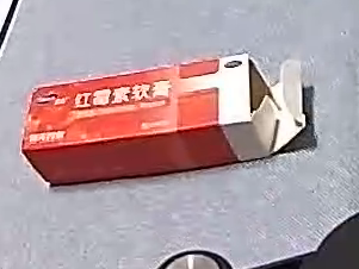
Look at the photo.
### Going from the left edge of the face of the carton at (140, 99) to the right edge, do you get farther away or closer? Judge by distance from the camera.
Closer.

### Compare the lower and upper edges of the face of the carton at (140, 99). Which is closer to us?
Lower.

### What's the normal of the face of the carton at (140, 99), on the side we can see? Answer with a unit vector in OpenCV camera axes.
(-0.36, -0.53, -0.77)

